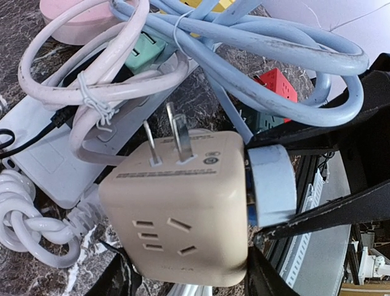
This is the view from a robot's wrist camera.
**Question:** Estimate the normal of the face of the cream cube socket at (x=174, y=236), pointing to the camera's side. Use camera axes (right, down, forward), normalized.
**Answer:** [-0.16, 0.37, -0.91]

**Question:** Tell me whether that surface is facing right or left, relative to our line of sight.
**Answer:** left

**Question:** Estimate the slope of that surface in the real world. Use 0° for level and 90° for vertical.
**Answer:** 58 degrees

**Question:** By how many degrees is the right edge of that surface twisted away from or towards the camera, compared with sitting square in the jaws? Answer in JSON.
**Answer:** {"direction": "towards", "degrees": 10}

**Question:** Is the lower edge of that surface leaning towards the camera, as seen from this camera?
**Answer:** no

